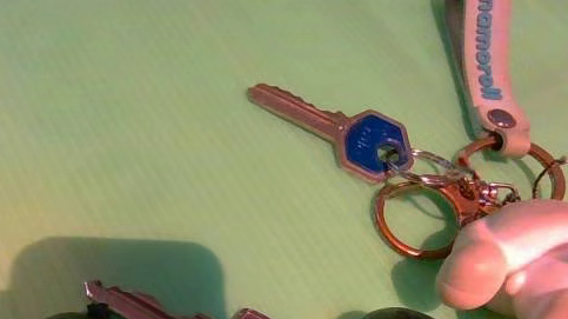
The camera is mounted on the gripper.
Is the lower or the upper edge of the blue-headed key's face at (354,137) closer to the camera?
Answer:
The lower edge
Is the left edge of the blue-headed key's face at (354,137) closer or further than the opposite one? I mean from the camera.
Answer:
Closer
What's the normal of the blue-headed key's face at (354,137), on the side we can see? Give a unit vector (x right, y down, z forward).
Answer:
x=0.19, y=-0.56, z=-0.80
